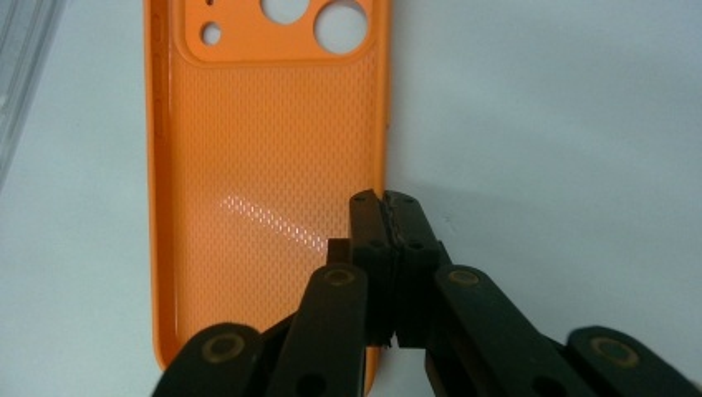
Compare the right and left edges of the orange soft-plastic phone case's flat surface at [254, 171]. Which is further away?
The left edge
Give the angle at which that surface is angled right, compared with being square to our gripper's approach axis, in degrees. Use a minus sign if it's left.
-10
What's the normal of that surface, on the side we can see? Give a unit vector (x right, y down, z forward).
[-0.17, 0.08, -0.98]
